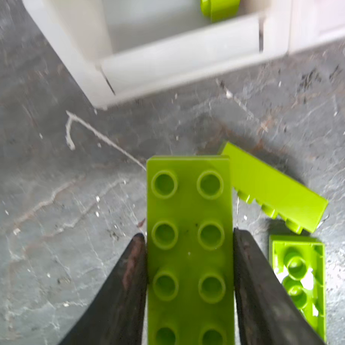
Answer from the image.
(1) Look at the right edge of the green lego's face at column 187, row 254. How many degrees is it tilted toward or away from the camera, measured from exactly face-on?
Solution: 5° toward
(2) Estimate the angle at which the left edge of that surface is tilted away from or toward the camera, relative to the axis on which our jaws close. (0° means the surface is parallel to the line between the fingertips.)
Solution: 4° away
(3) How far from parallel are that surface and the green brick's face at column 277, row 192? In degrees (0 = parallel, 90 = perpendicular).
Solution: 1°
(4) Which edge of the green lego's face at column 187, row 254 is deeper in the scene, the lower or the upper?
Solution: lower
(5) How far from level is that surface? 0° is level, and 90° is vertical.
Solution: 1°
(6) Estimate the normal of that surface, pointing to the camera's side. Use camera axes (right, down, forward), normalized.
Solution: [-0.14, 0.14, -0.98]
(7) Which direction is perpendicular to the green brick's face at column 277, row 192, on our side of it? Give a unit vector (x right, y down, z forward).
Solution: [-0.15, 0.16, -0.98]
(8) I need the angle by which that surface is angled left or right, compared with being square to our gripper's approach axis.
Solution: 6° left
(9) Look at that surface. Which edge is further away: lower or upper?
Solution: lower
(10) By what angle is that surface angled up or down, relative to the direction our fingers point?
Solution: 31° up
